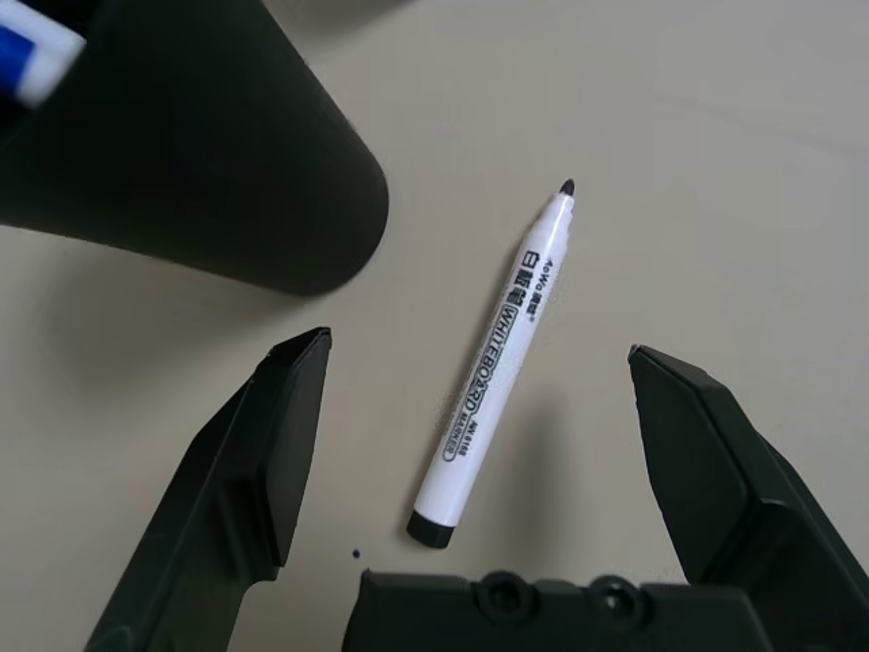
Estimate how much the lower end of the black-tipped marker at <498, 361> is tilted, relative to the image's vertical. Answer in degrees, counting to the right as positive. -22
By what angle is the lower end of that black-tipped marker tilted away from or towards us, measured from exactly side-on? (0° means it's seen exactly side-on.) 0 degrees
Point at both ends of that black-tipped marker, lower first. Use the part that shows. <423, 544> and <571, 180>
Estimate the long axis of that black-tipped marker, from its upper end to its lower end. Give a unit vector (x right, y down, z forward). (-0.38, 0.93, -0.02)
